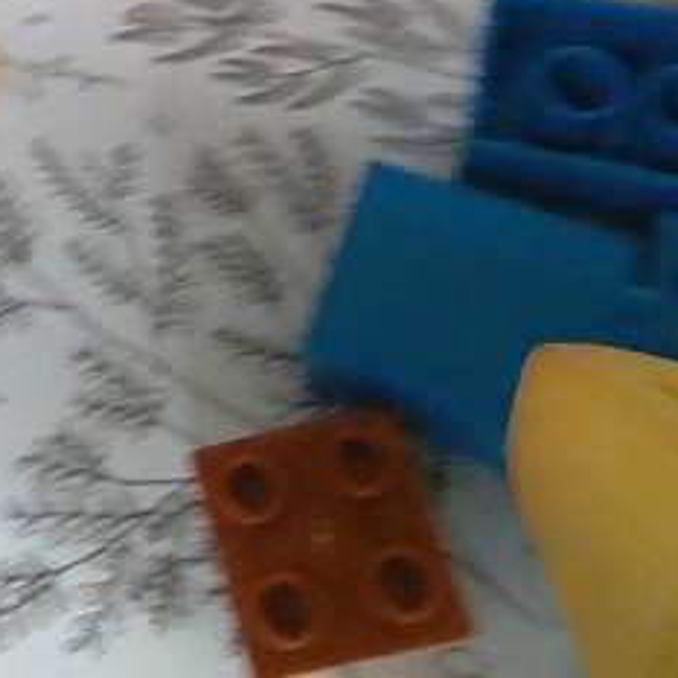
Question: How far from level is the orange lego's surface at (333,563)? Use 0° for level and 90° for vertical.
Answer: 3 degrees.

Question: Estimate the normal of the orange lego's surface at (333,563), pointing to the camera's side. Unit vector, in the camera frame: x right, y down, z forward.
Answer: [-0.01, -0.28, -0.96]

